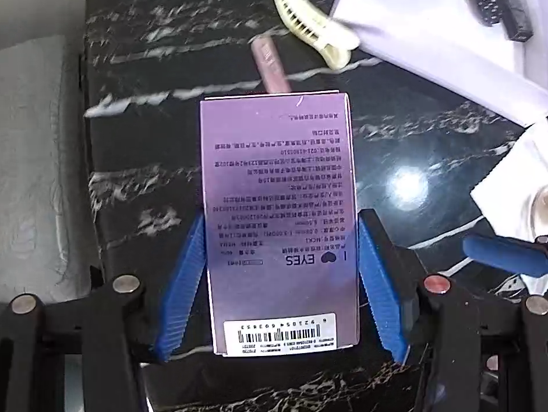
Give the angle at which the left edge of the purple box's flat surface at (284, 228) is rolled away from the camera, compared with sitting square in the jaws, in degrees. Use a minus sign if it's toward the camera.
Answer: -2
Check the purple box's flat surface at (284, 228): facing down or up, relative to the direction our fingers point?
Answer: up
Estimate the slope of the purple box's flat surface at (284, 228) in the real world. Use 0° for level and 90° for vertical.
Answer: 11°
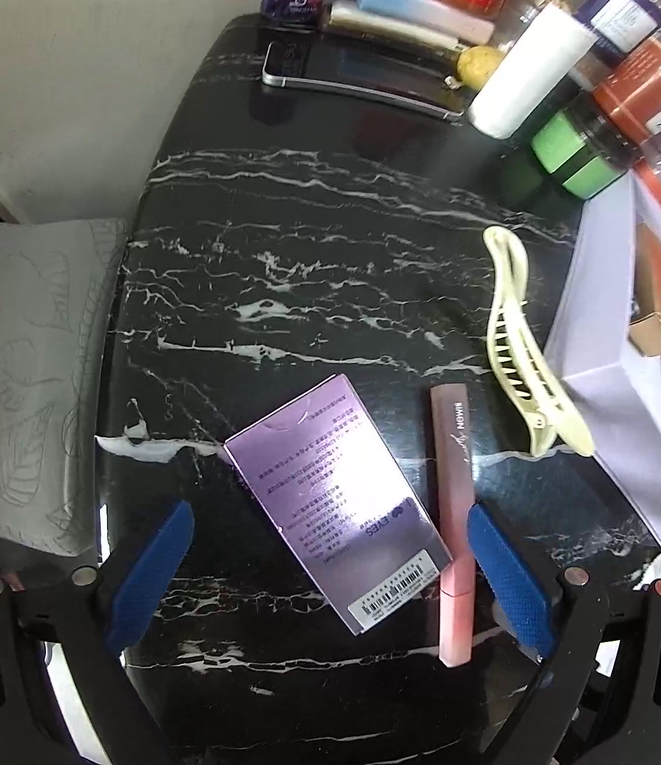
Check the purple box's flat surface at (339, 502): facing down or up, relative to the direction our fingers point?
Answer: up
